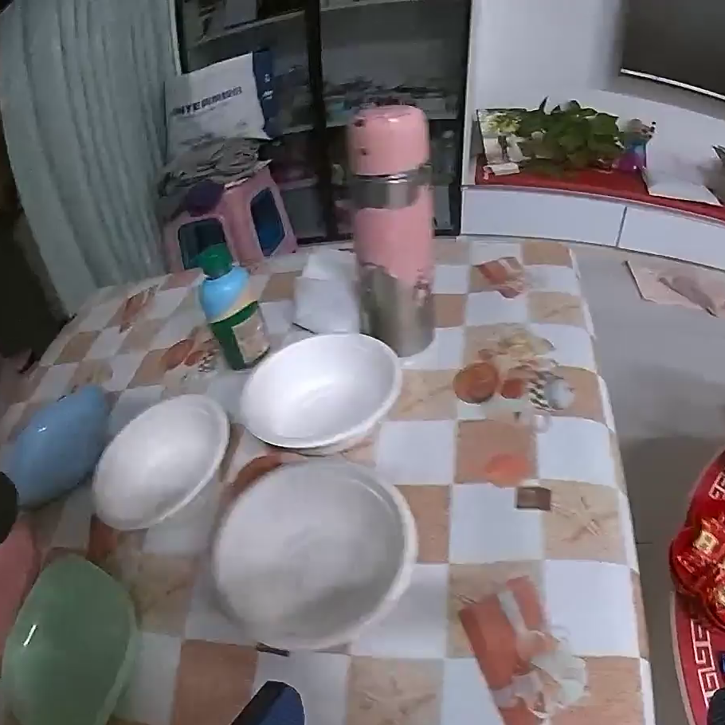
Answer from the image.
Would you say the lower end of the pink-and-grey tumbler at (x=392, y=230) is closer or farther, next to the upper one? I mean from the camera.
Farther
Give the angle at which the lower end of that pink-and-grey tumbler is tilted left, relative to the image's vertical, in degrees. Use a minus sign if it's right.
-2
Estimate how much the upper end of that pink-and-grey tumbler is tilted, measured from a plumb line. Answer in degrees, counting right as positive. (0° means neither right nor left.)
2
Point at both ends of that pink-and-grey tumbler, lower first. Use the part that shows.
(x=399, y=357) and (x=390, y=105)
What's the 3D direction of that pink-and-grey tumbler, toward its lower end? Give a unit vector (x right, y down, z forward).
(0.13, 0.79, 0.60)
